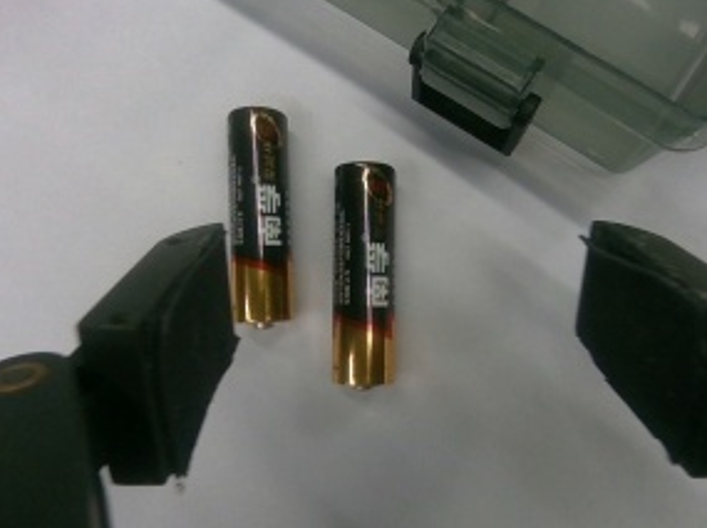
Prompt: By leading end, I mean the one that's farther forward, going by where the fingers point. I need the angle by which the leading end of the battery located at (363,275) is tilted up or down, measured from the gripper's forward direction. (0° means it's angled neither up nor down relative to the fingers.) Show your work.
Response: Ends: upper (366,162); lower (361,388)
Axis, lower to upper (right, down, forward): x=0.02, y=-1.00, z=0.04
Fingers: x=0.02, y=-0.28, z=0.96
Result: 71 degrees up

